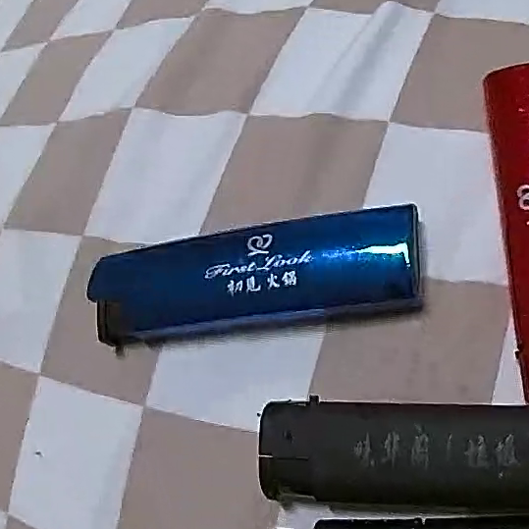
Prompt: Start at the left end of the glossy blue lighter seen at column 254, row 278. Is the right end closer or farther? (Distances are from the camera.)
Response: Closer.

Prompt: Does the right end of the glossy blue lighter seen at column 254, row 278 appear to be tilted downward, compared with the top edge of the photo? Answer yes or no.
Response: No.

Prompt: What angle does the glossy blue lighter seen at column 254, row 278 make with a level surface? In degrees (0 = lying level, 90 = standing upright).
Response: 1 degree.

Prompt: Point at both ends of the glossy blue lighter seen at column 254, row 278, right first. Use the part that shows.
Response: column 422, row 256 and column 89, row 308

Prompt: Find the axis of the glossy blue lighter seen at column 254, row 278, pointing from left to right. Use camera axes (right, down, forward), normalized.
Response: [0.91, -0.13, -0.38]

